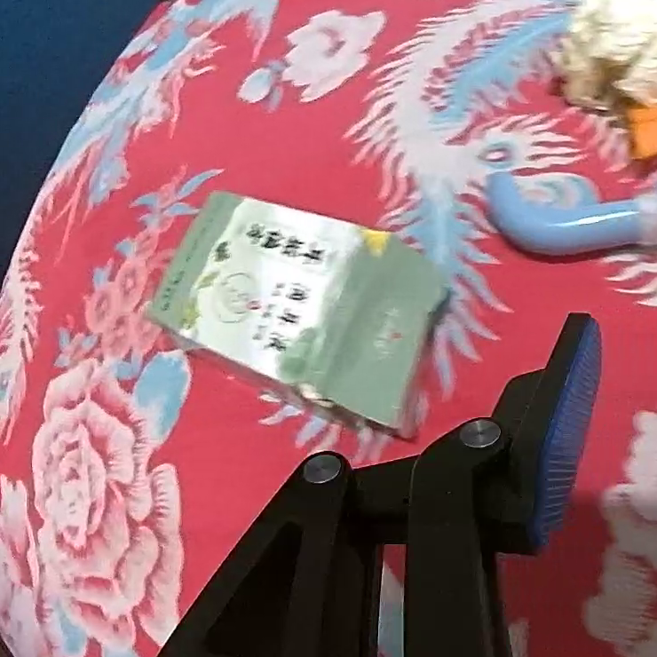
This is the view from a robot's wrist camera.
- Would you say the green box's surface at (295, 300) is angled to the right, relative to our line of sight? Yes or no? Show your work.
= Normal (right, down, forward): (-0.37, -0.39, -0.84)
Result: no
